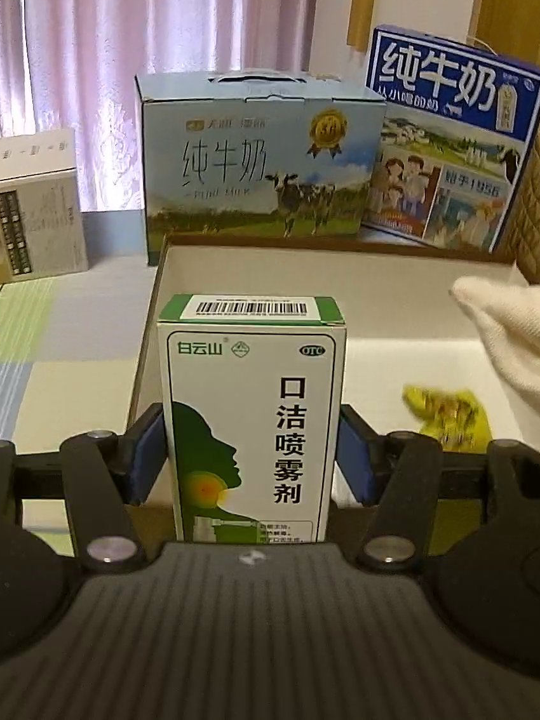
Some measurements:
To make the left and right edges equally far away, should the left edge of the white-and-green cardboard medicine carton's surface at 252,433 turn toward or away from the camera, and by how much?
Turn it 3 degrees toward the camera.
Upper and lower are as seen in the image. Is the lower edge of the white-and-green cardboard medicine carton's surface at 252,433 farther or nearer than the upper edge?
Farther.
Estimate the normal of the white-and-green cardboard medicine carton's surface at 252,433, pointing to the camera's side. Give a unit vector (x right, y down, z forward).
[-0.01, 0.31, -0.95]
